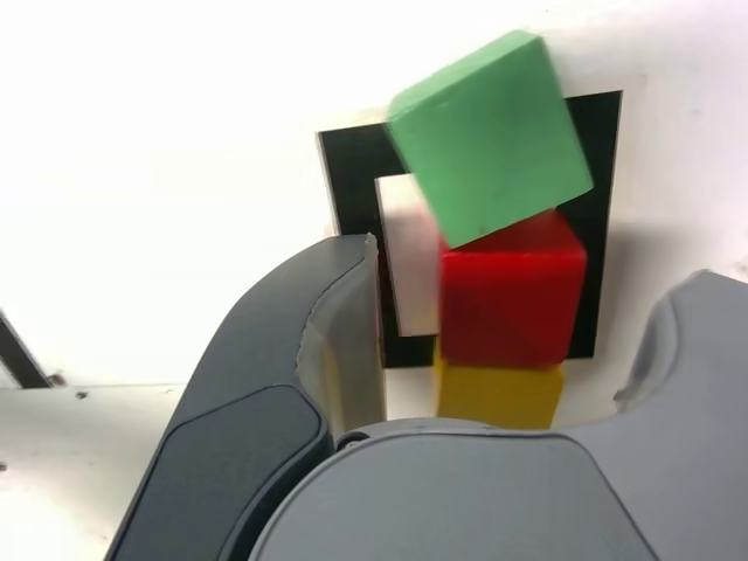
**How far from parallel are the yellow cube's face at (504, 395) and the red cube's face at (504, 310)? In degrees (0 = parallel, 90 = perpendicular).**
6 degrees

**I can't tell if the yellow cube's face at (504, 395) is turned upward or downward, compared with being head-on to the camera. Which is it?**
Down

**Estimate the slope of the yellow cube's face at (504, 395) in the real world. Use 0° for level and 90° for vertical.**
7 degrees

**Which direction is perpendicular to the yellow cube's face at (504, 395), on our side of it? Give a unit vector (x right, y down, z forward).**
x=-0.11, y=0.40, z=-0.91

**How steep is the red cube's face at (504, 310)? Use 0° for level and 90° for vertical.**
1 degree

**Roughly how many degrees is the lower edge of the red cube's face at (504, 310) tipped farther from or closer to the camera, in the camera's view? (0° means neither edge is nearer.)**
Farther by 34 degrees

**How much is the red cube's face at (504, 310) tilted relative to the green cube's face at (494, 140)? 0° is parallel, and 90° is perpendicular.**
0 degrees

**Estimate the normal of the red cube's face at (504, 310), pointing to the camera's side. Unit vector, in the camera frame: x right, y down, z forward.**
x=-0.10, y=0.49, z=-0.86

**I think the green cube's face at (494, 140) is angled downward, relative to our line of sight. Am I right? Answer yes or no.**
Yes

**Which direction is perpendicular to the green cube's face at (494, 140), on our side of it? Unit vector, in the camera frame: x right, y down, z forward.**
x=-0.10, y=0.49, z=-0.87

